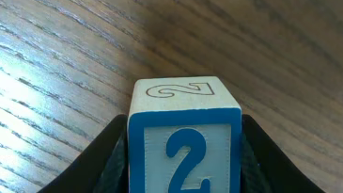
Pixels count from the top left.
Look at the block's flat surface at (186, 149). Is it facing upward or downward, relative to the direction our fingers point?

Upward

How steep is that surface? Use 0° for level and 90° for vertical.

4 degrees

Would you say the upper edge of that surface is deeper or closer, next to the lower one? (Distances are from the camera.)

Closer

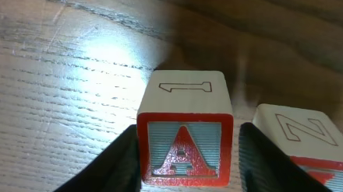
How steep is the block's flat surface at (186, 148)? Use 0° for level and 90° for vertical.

4 degrees

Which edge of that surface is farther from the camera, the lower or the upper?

The lower edge

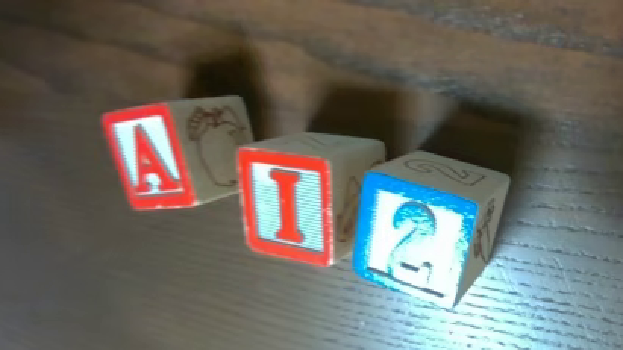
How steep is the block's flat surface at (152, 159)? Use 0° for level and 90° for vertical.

3 degrees

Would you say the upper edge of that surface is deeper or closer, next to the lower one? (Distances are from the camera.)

Closer

